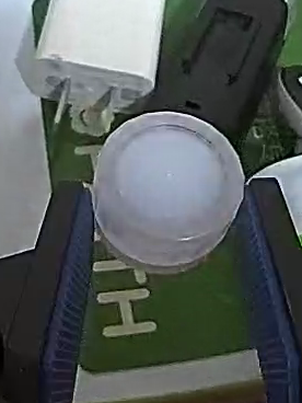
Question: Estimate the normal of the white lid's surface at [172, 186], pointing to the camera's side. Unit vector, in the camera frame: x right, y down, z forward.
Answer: (0.19, -0.25, -0.95)

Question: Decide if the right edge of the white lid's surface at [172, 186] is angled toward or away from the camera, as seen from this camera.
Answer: away from the camera

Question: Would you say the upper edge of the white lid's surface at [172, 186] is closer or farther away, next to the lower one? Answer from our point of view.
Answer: farther away

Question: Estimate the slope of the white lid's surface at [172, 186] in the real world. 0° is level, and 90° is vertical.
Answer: 12 degrees

